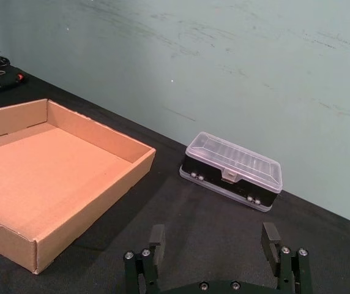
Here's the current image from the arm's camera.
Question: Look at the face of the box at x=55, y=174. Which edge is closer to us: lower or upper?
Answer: The lower edge.

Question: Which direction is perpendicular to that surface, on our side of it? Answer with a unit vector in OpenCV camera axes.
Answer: [0.27, -0.84, -0.47]

